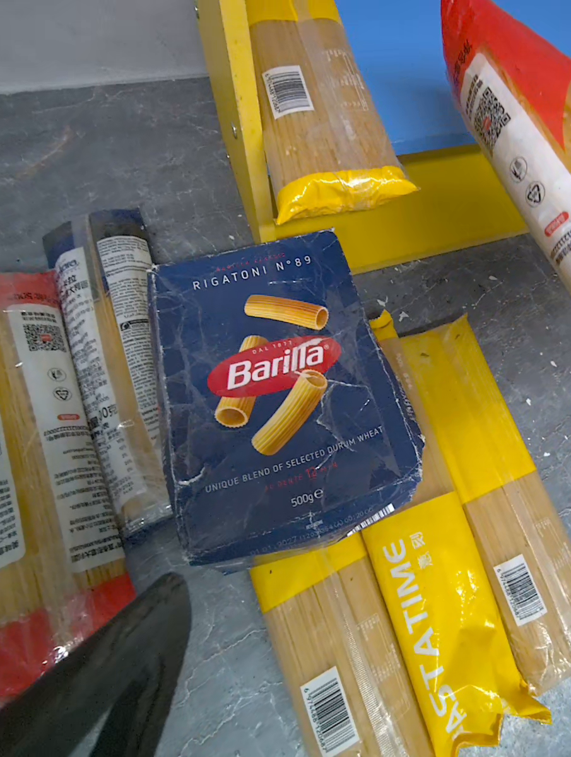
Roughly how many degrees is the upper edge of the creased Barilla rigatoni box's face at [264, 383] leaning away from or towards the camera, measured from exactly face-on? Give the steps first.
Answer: Normal (right, down, forward): x=-0.14, y=-0.46, z=-0.88
Result: away by 27 deg
